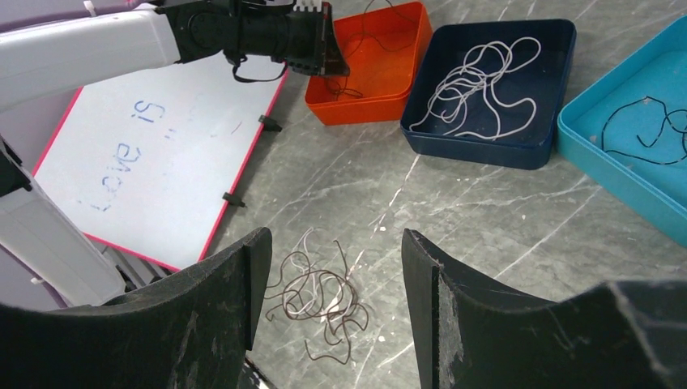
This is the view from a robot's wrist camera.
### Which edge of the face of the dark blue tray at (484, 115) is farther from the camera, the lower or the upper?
upper

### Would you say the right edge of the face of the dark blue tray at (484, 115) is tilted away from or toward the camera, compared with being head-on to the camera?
toward

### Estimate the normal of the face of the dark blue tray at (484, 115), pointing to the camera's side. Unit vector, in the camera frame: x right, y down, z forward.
x=-0.44, y=-0.36, z=-0.82

